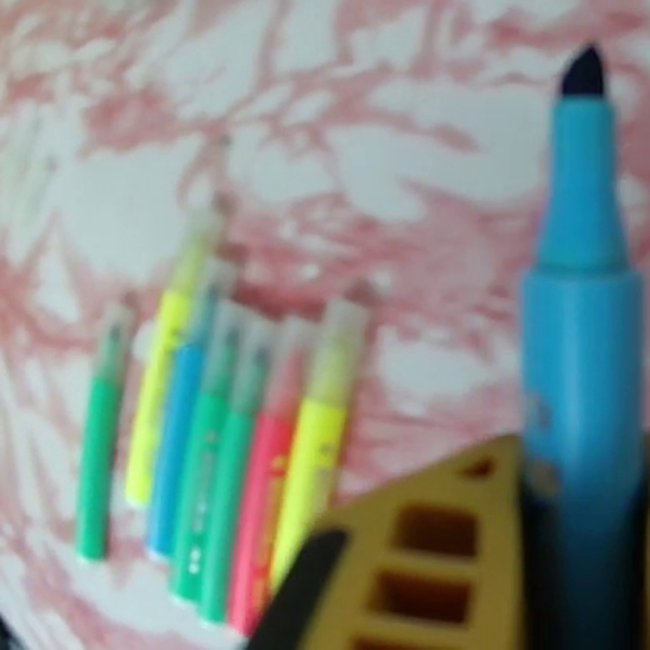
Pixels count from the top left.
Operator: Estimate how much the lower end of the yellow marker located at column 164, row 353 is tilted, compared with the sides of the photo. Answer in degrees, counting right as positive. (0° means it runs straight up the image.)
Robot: -14
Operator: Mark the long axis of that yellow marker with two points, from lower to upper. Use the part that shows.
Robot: column 133, row 504 and column 211, row 202
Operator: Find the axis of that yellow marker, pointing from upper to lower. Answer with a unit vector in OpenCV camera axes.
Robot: (-0.32, 0.95, 0.03)
